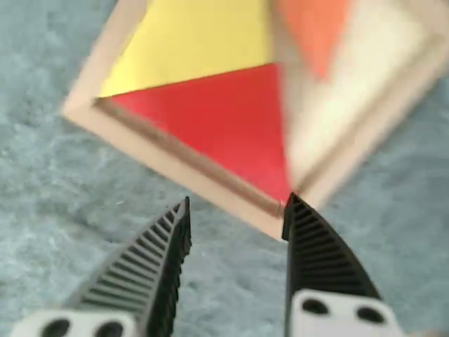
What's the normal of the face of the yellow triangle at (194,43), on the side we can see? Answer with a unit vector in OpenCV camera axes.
[0.05, 0.47, -0.88]

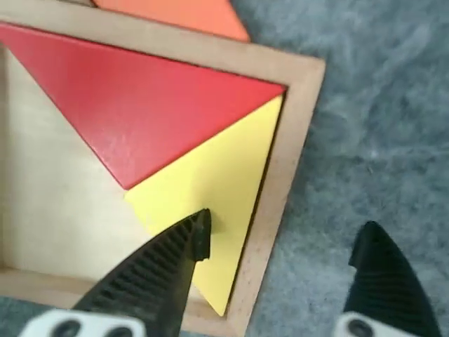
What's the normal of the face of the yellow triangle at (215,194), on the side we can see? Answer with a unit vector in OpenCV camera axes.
[-0.06, 0.32, -0.95]

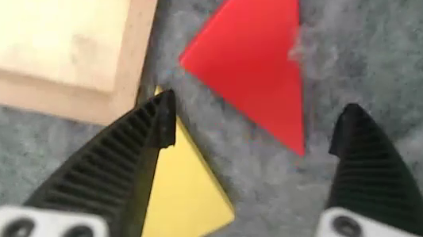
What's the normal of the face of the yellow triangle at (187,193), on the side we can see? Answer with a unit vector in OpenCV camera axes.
[0.04, 0.42, -0.91]

